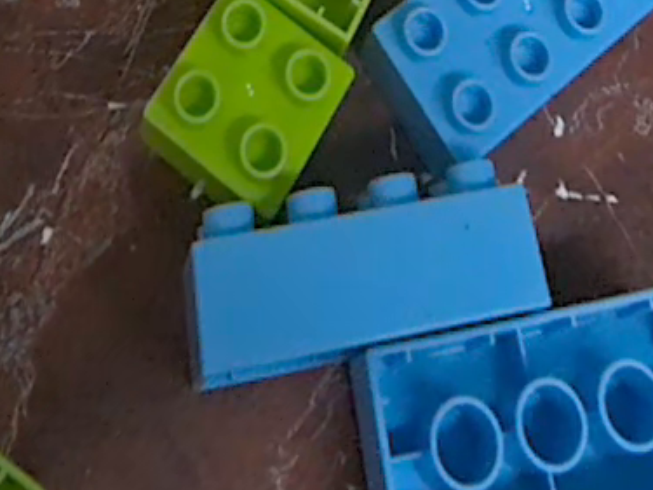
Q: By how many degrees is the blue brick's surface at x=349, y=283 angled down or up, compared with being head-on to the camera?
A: 6 degrees up
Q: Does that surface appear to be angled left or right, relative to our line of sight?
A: Right
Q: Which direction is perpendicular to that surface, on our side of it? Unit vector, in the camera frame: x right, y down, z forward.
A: (0.15, -0.12, -0.98)
